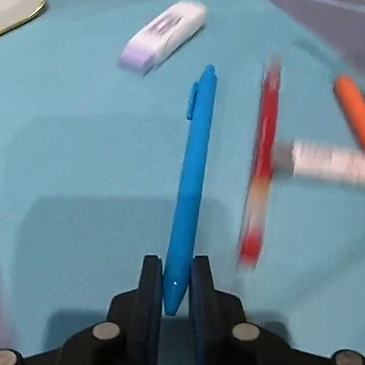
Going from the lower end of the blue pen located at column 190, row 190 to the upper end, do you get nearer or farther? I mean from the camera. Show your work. Ends: upper column 208, row 65; lower column 170, row 315
Axis, lower to upper (right, down, forward): [0.14, -0.81, 0.57]
Result: Farther.
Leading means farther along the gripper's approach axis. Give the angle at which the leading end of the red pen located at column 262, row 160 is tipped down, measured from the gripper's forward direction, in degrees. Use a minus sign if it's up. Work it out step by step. Ends: upper column 273, row 56; lower column 246, row 264
Axis, lower to upper (right, down, forward): [0.24, -0.81, 0.53]
Fingers: [-0.02, -0.26, 0.96]
Result: -42
